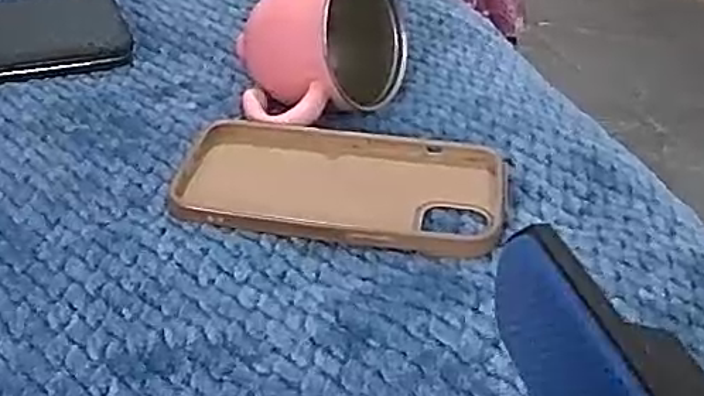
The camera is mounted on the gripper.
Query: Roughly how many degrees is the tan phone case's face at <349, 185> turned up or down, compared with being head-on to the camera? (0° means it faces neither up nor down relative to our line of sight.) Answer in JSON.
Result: {"direction": "up", "degrees": 54}
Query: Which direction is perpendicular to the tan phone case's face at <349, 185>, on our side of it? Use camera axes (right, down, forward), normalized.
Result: (0.05, -0.80, -0.60)
